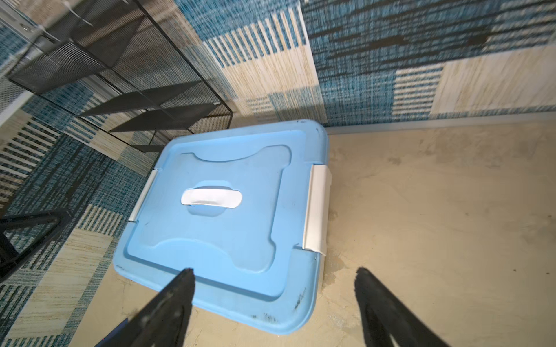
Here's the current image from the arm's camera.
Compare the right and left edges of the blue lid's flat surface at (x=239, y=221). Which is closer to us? right
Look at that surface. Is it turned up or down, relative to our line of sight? up
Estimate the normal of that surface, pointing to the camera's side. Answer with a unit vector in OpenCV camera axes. x=-0.39, y=-0.46, z=-0.80
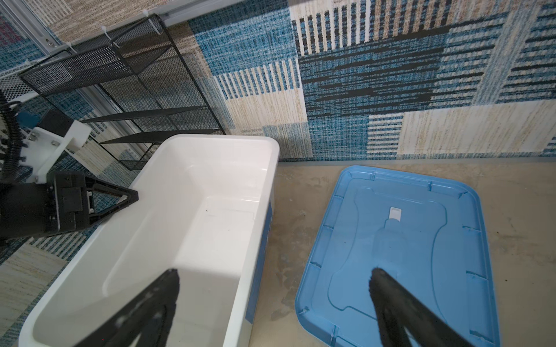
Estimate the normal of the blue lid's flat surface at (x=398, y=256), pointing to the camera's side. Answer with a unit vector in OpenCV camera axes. x=-0.25, y=-0.68, z=-0.69
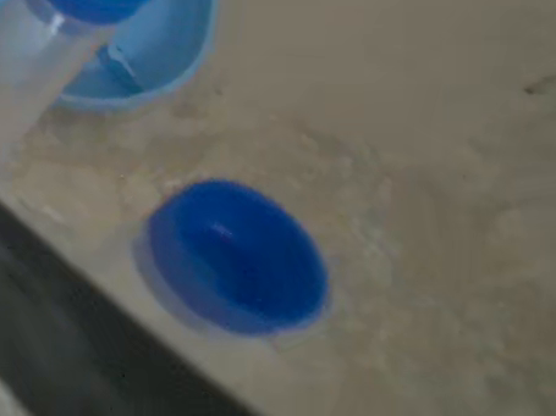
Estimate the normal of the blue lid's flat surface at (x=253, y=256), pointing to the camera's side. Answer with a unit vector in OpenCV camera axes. x=0.14, y=-0.09, z=-0.99
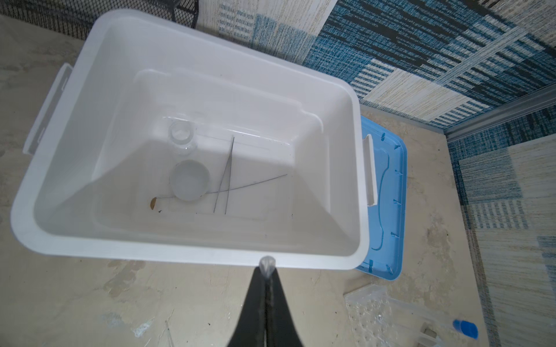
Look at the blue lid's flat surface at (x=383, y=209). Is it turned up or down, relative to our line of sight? up
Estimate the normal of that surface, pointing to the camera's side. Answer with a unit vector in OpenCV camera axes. x=0.35, y=-0.25, z=-0.90
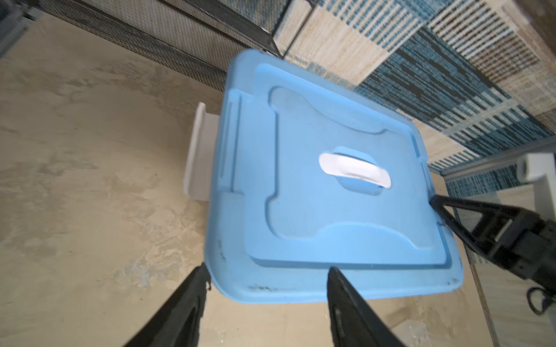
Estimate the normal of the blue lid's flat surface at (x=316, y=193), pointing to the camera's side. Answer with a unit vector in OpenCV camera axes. x=0.47, y=-0.33, z=-0.82
